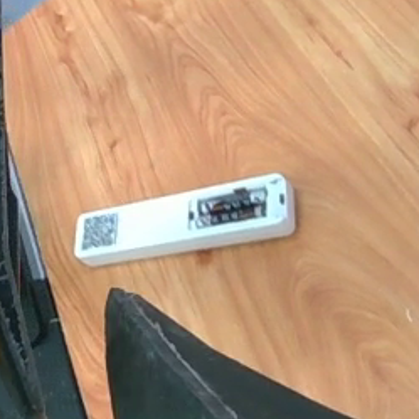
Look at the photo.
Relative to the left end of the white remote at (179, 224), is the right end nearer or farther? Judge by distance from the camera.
Nearer

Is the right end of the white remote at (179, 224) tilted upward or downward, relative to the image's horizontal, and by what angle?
11° up

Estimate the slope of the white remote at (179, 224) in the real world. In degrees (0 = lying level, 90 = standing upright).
1°

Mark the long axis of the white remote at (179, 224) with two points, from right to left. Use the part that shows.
(294, 203) and (73, 244)

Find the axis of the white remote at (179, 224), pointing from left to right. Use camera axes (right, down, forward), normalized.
(0.92, -0.19, -0.35)

